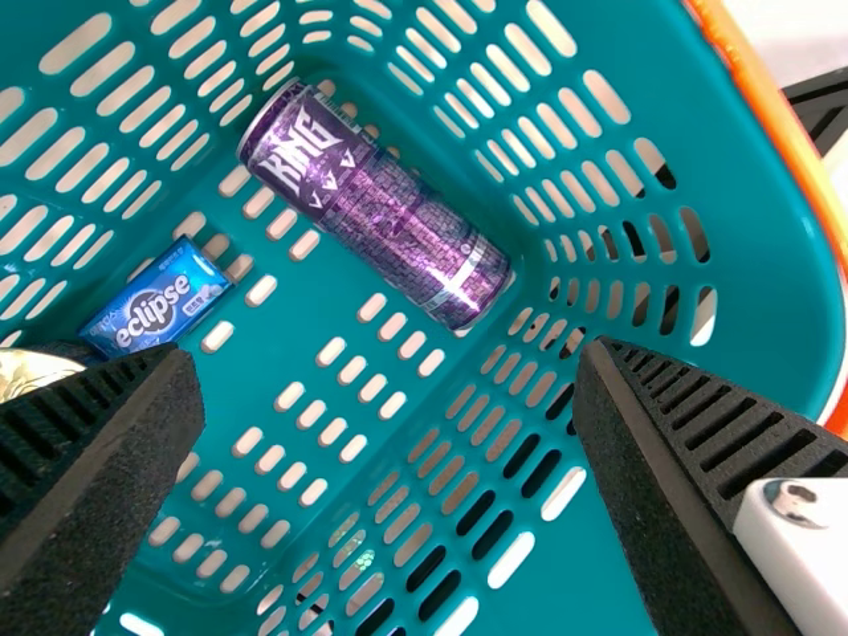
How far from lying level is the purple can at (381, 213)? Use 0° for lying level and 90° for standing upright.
2°.
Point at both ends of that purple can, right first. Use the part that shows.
(491, 306) and (259, 111)
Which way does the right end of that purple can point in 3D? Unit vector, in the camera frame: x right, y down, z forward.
(0.75, 0.59, 0.30)
